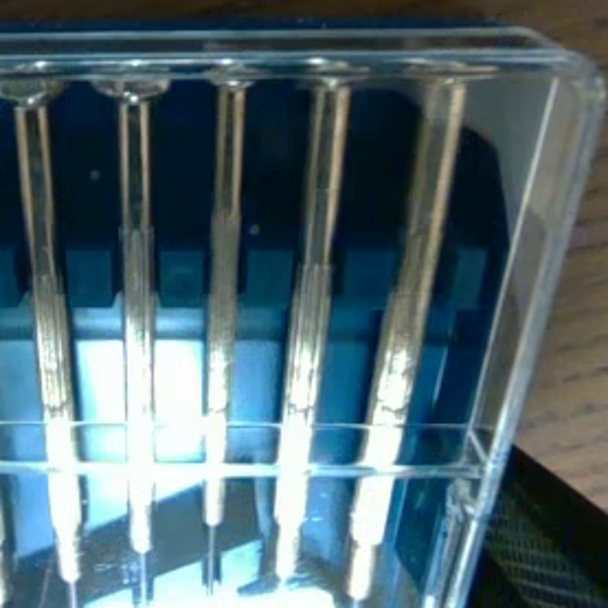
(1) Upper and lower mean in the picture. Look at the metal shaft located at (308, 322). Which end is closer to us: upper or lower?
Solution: upper
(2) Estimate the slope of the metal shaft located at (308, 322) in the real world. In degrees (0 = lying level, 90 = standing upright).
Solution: 5 degrees
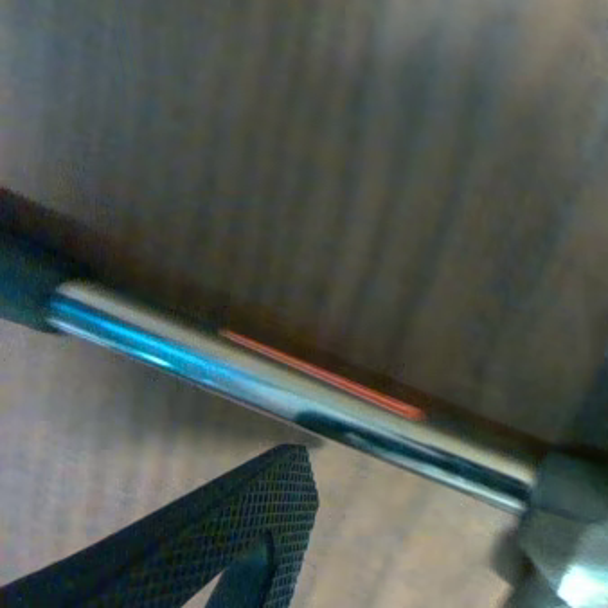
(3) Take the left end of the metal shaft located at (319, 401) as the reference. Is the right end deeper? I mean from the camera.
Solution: no
